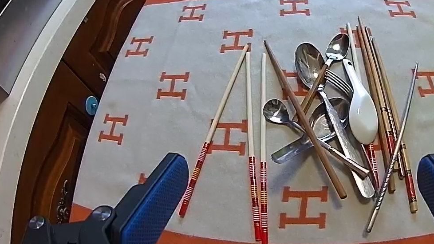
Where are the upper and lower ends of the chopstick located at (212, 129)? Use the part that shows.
(248, 43) and (181, 216)
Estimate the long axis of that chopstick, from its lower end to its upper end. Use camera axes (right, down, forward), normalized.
(0.35, -0.88, 0.33)
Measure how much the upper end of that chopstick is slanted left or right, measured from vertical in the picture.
right by 21°
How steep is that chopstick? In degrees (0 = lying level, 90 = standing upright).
1°
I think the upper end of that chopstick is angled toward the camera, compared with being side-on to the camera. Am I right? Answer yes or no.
no
